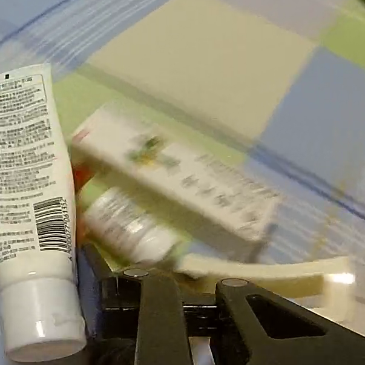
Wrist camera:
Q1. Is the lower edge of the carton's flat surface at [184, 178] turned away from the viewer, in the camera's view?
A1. no

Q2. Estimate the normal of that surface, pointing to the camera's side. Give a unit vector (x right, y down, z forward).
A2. [0.20, -0.61, -0.77]

